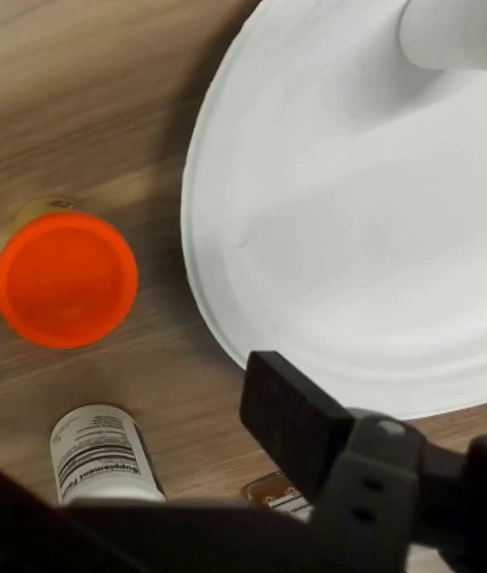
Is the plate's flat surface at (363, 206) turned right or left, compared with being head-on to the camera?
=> Right.
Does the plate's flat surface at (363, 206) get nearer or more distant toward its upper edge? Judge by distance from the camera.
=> Nearer.
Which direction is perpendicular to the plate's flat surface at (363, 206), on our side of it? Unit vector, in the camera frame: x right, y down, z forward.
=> (0.37, 0.38, -0.85)
